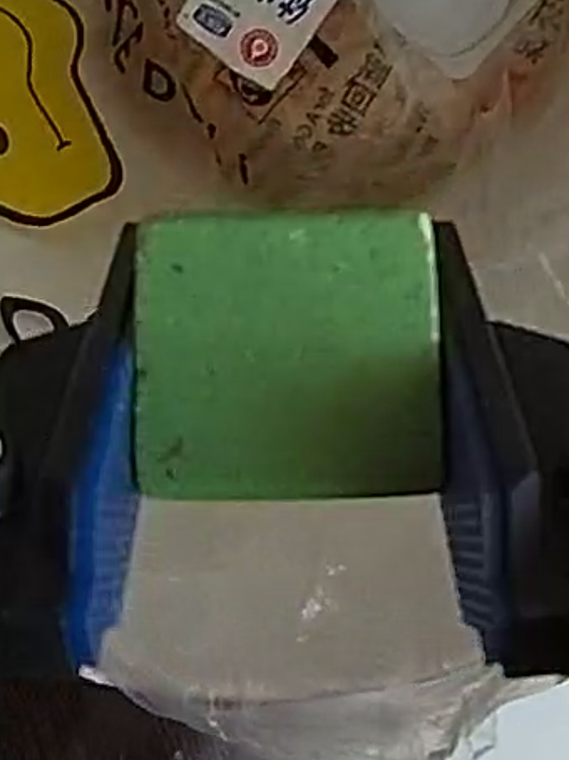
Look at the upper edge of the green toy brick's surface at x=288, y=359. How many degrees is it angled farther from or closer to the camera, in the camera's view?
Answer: 3° closer.
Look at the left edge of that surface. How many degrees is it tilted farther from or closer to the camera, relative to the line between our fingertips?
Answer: 2° farther.
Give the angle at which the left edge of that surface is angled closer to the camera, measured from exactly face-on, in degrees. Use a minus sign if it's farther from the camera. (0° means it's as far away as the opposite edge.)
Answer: -1
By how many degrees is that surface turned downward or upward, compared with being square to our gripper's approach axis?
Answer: 32° up.
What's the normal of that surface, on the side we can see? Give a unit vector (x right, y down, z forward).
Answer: x=-0.03, y=0.07, z=-1.00
